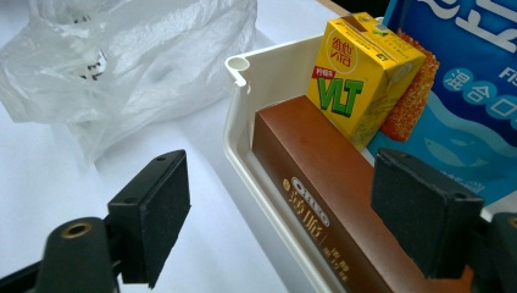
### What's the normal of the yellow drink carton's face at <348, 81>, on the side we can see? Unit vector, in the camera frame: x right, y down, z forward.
[-0.88, 0.35, -0.33]

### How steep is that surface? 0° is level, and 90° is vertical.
88 degrees

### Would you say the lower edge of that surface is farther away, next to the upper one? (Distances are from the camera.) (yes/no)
yes

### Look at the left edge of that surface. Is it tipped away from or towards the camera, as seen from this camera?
away

